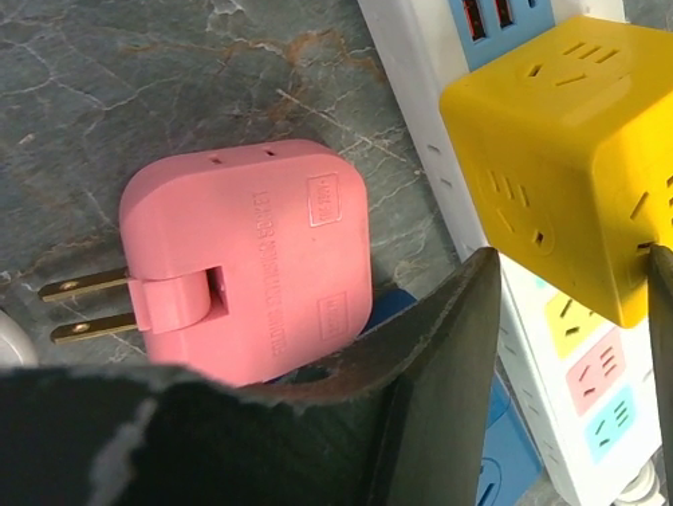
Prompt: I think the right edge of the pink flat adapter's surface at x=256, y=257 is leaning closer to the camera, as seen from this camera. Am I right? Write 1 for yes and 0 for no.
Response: 0

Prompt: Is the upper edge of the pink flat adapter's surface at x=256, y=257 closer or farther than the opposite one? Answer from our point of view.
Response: closer

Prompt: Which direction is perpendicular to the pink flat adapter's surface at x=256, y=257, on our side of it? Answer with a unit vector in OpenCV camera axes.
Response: x=0.37, y=0.39, z=-0.84

